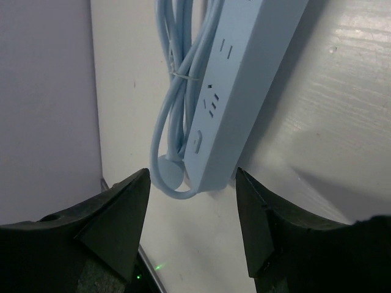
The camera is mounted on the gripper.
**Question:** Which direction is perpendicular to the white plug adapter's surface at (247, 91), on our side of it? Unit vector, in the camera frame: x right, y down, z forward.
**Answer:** [0.26, 0.64, -0.73]

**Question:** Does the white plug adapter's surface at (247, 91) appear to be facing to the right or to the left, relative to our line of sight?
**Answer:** Right.

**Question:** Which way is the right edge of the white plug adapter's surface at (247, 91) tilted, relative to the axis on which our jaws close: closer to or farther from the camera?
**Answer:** Farther.

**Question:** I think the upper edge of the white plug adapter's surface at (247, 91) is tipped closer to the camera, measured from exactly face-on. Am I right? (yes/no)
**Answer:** Yes.

